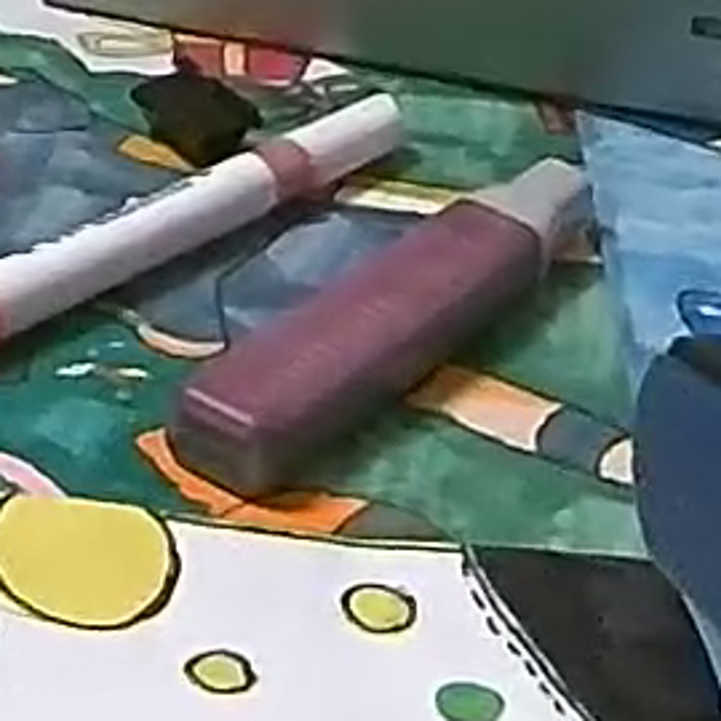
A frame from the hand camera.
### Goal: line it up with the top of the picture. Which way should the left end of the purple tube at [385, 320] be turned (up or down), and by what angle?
Turn it 35 degrees up.

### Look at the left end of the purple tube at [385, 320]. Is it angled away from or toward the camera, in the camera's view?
Toward.

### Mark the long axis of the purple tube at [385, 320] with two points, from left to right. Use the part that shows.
[183, 458] and [584, 178]

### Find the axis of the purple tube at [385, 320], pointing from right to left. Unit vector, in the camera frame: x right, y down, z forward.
[-0.60, 0.42, -0.68]

